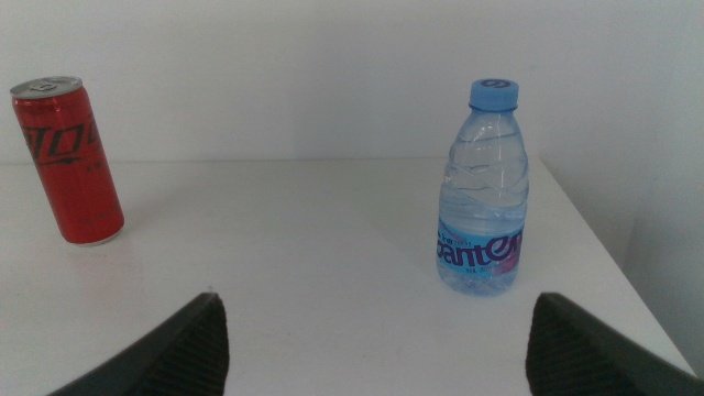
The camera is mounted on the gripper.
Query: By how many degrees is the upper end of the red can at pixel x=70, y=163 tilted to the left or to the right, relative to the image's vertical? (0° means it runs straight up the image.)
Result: left by 18 deg
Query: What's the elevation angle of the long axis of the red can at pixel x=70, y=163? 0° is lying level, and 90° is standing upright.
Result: 87 deg
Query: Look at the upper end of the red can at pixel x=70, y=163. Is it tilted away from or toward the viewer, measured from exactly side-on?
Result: toward
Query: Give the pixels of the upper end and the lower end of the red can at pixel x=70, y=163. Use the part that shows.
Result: x=43, y=78 and x=96, y=244
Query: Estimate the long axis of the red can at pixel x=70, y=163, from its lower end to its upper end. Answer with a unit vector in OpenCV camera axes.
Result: [0.00, -0.86, -0.50]
